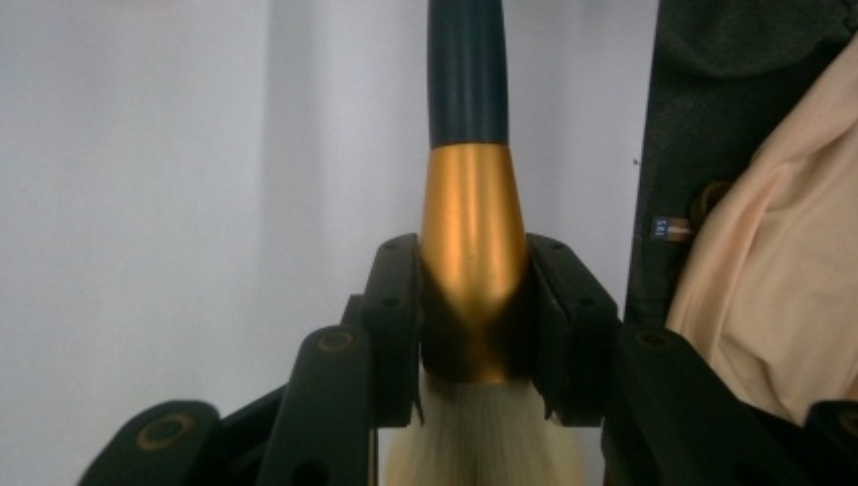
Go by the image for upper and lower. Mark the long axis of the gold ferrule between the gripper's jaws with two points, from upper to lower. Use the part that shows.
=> (x=471, y=143) and (x=478, y=381)
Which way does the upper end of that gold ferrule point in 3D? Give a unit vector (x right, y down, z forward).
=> (-0.03, -1.00, -0.05)
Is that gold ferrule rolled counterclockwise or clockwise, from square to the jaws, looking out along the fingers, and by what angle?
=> 2° CCW.
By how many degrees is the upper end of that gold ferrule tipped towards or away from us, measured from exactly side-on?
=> 6° towards.
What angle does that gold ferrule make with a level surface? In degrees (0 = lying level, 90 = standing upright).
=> 3°.
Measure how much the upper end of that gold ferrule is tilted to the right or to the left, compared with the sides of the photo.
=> 1° left.
